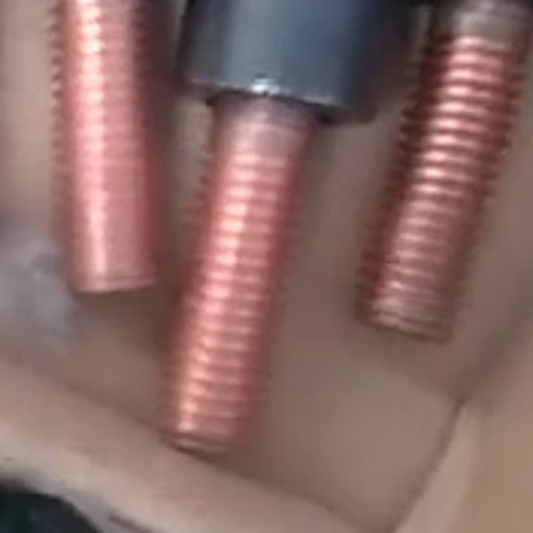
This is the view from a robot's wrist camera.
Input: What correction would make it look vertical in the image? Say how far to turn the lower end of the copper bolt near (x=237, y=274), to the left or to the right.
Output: Turn it to the right by 11 degrees.
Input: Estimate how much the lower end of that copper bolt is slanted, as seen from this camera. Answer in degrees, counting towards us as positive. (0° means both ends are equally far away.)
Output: -4
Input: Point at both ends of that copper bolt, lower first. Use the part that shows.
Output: (x=201, y=452) and (x=272, y=98)
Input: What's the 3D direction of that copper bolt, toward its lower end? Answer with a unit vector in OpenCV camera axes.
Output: x=-0.20, y=0.98, z=0.06
